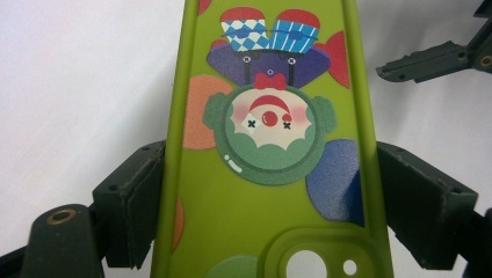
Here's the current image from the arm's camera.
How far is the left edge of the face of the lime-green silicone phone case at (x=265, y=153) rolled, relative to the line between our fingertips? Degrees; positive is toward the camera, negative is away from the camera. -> 2
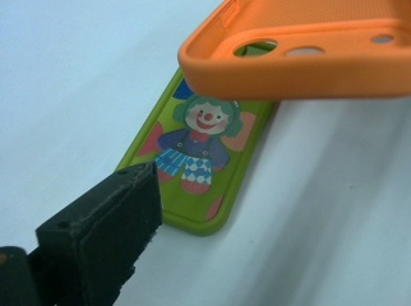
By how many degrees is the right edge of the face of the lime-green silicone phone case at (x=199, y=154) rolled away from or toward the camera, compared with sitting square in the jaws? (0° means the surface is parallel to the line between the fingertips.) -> away from the camera by 2 degrees
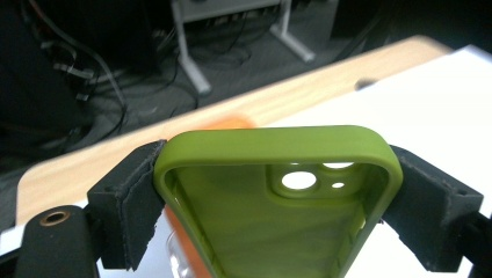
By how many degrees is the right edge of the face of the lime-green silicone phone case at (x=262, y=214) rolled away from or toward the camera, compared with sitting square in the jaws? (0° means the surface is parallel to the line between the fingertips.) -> toward the camera by 3 degrees
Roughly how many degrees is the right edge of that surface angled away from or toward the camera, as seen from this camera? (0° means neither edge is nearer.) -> 0 degrees
